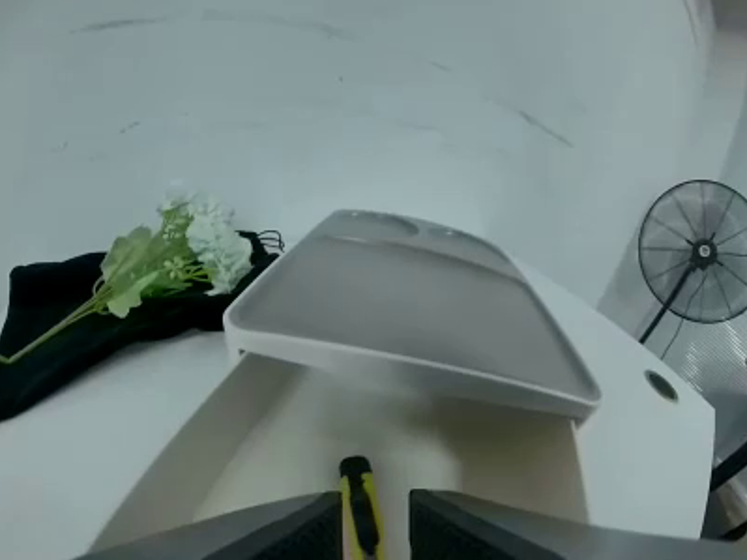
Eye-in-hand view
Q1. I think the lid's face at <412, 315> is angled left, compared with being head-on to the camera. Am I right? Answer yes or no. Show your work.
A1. Normal (right, down, forward): [0.17, -0.88, -0.44]
Result: no

